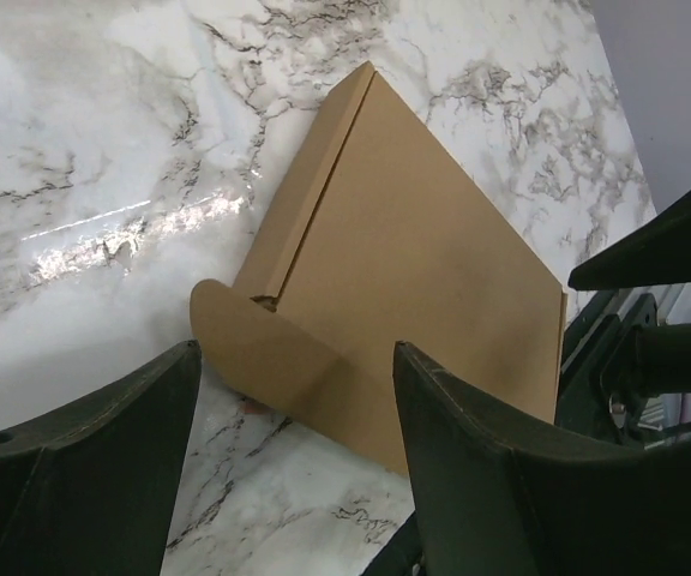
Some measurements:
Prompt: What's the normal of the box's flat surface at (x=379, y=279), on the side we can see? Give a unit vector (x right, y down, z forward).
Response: x=0.68, y=-0.14, z=-0.72

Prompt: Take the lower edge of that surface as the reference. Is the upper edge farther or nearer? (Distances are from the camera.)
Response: farther

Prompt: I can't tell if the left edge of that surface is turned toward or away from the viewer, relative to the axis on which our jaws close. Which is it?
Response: toward

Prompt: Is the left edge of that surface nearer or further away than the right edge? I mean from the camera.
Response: nearer

